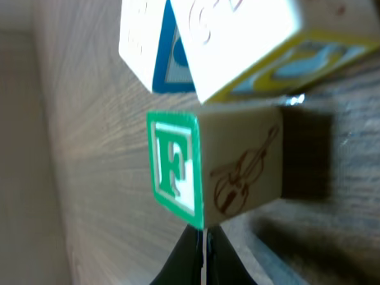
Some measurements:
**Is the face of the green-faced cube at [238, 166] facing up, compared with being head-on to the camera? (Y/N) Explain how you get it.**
Normal (right, down, forward): [0.50, 0.16, -0.85]
Result: N

